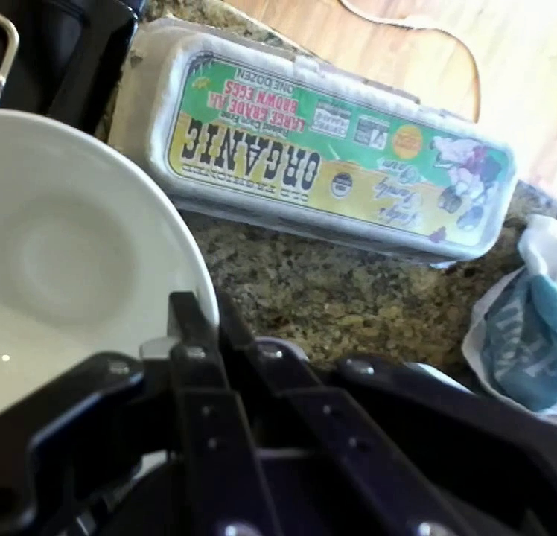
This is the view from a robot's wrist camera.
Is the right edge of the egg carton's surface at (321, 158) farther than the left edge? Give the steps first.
Normal (right, down, forward): (0.55, 0.19, -0.82)
Result: Yes.
